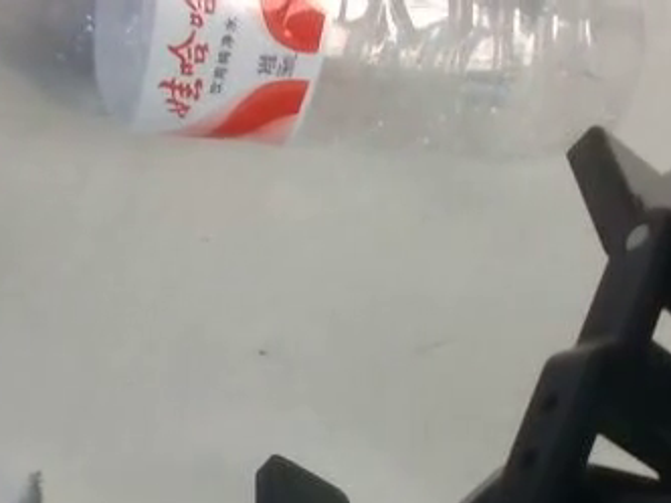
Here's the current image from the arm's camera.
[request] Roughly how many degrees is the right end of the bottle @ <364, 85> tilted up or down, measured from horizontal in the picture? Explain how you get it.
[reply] Ends: right <637, 95>; left <95, 73>
Result: Down by 2°
